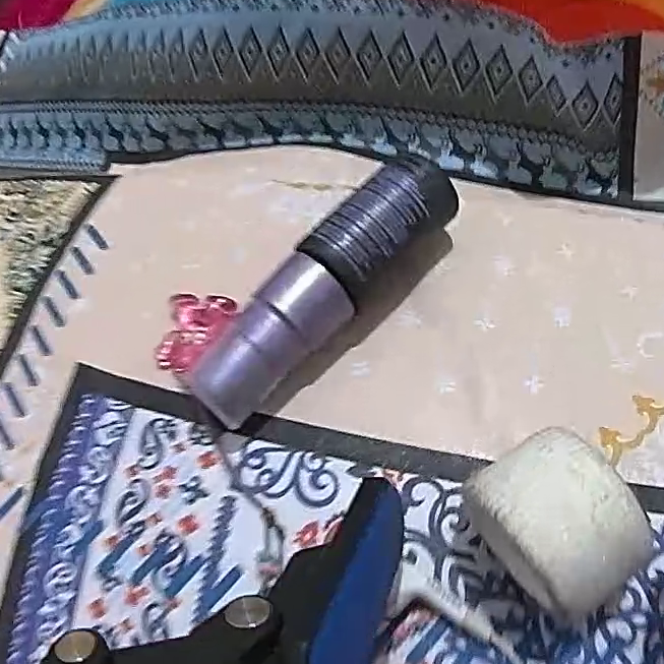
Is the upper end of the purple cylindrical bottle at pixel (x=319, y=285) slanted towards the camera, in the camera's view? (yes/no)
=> No.
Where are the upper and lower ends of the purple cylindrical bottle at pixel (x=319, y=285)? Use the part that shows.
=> (x=436, y=166) and (x=209, y=411)
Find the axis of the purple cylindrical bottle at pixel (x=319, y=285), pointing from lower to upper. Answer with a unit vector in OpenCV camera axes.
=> (0.67, -0.73, 0.14)
